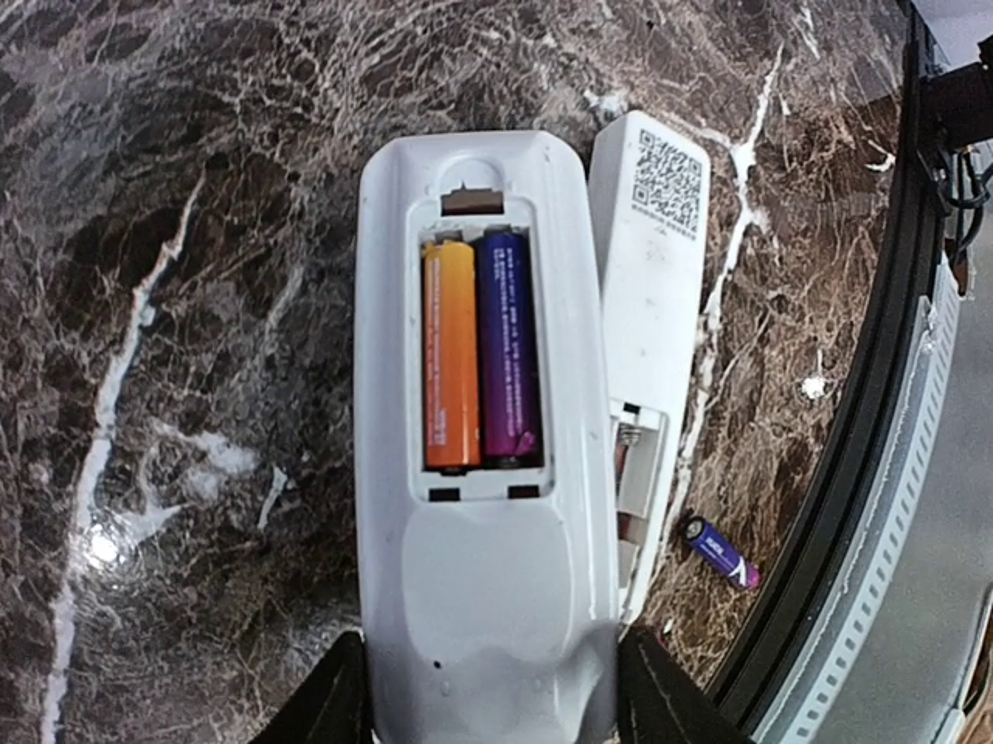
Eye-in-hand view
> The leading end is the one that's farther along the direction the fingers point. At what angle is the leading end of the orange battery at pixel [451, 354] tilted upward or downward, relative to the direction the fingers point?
56 deg up
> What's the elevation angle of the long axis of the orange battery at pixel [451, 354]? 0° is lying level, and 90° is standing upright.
8 deg
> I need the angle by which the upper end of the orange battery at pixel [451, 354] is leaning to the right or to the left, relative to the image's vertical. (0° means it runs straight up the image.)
2 deg left
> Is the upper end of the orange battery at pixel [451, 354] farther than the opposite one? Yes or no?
yes
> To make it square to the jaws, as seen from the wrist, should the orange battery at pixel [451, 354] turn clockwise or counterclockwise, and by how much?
turn it 2 deg CW
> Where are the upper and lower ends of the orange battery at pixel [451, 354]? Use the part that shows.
[448, 240] and [455, 468]
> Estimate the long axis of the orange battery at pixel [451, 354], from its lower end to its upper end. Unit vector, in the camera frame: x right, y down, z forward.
(-0.05, -0.98, 0.18)
